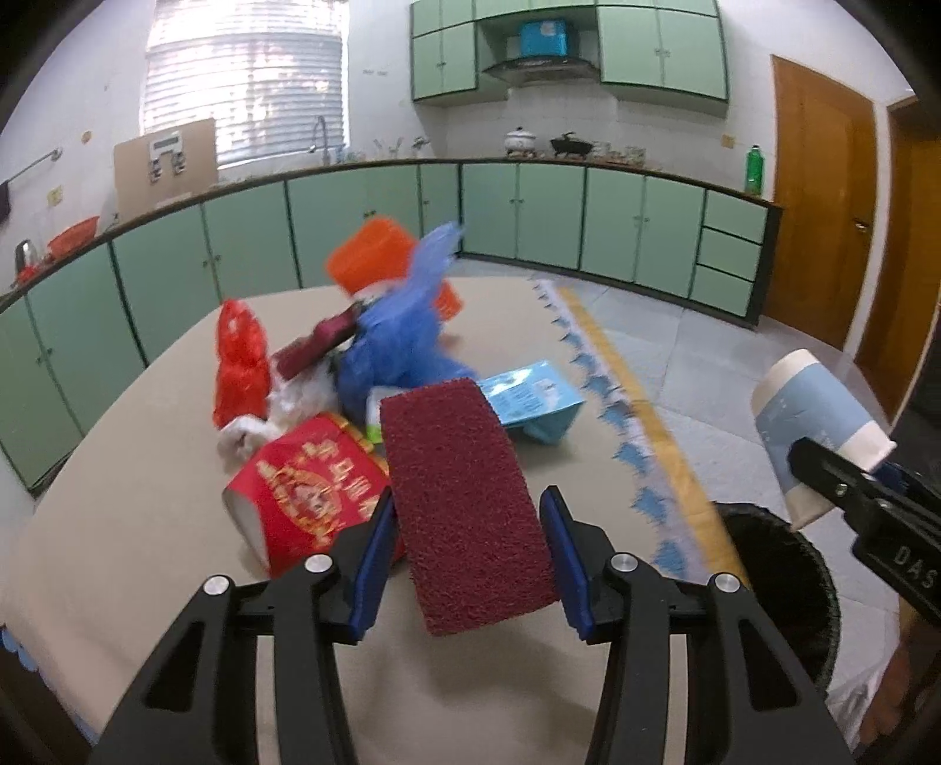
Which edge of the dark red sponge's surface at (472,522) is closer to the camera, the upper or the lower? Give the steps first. Normal (right, down, forward): x=0.03, y=-0.54, z=-0.84
Result: the lower edge
